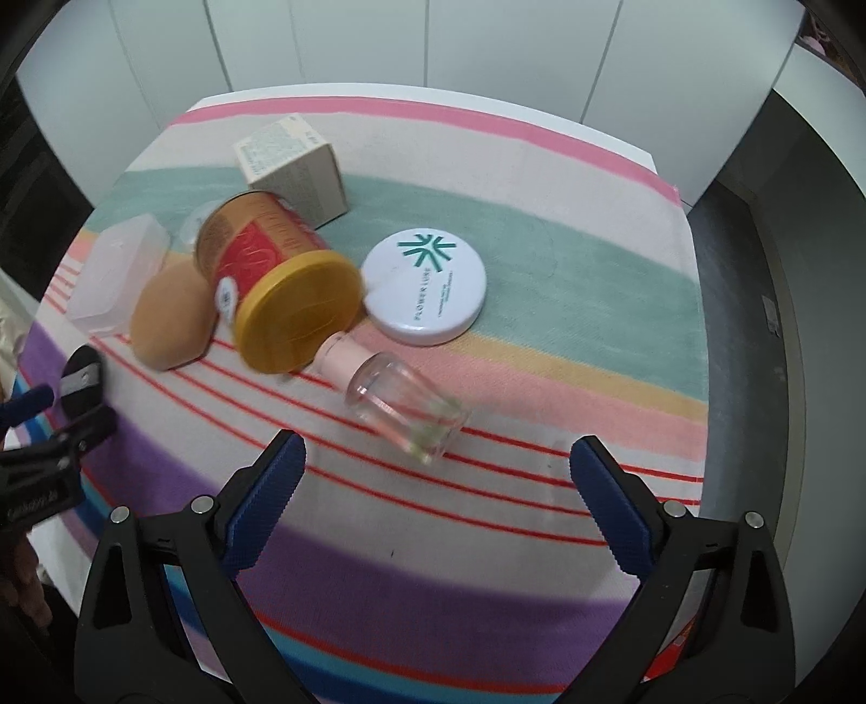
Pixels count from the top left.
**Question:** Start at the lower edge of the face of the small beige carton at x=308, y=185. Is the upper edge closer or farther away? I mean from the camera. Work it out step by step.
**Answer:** Normal (right, down, forward): x=0.62, y=0.73, z=-0.29
Result: closer

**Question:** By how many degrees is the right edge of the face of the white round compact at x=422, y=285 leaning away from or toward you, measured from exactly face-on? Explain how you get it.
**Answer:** Normal (right, down, forward): x=0.03, y=-0.33, z=-0.94
Result: 0°

